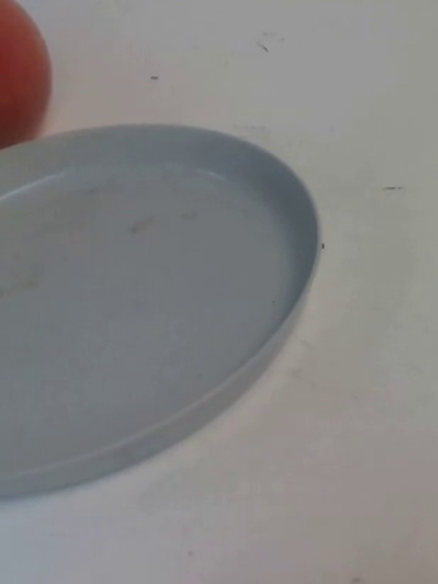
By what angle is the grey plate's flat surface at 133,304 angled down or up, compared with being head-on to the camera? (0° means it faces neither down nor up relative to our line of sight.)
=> 46° up.
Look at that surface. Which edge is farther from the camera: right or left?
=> Left.
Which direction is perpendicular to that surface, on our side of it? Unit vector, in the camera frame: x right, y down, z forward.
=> (-0.20, -0.70, -0.69)
